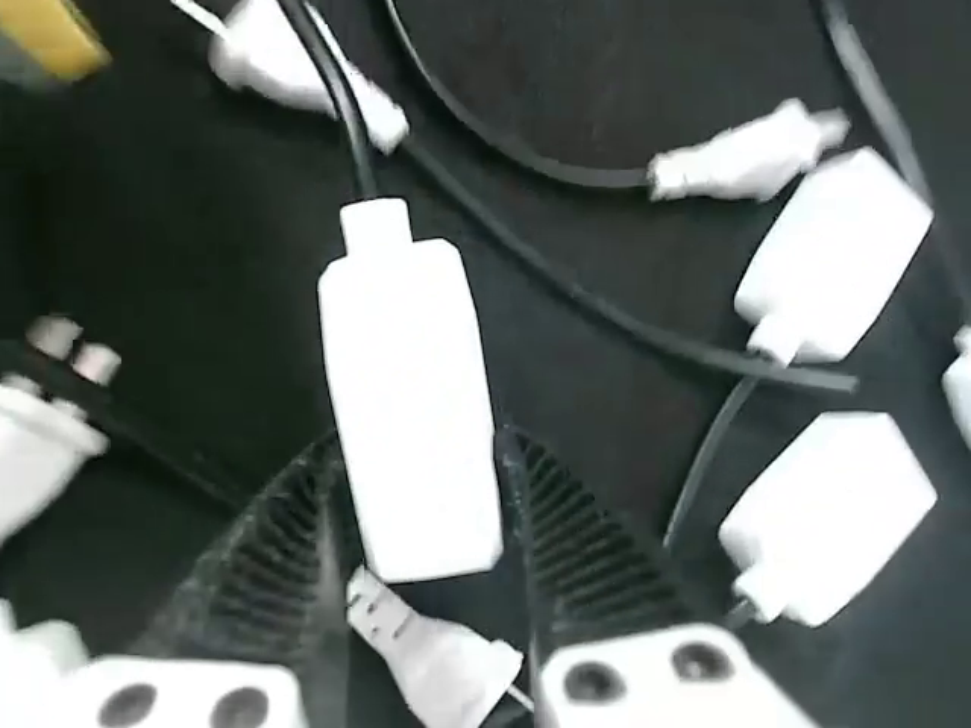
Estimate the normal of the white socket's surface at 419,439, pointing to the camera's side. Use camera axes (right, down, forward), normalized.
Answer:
(0.12, 0.18, -0.98)
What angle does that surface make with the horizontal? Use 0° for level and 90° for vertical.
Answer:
19°
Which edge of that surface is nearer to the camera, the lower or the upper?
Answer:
upper
